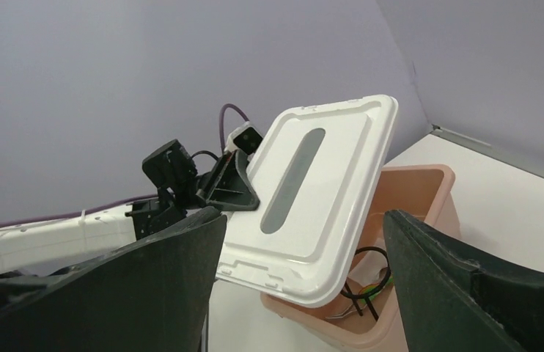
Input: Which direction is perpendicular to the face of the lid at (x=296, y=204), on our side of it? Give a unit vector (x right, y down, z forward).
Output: x=-0.57, y=-0.60, z=-0.57
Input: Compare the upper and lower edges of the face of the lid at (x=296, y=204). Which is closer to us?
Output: Lower.
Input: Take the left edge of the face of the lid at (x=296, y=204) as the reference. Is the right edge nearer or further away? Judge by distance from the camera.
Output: Nearer.
